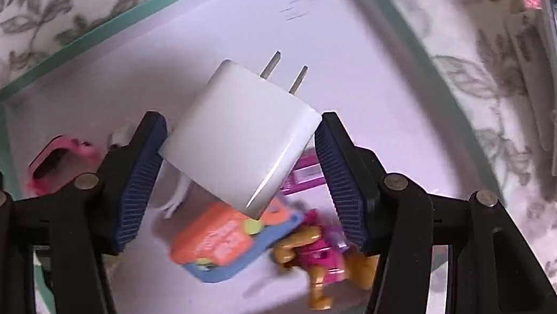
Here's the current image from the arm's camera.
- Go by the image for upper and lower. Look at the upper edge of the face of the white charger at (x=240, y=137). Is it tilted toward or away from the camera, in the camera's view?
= Away
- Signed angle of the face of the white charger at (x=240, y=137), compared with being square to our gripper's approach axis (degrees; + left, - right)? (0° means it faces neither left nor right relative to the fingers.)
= 11
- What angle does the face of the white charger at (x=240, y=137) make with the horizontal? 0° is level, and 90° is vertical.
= 4 degrees
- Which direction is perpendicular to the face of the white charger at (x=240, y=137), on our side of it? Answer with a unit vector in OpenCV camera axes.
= x=-0.02, y=-0.10, z=-1.00
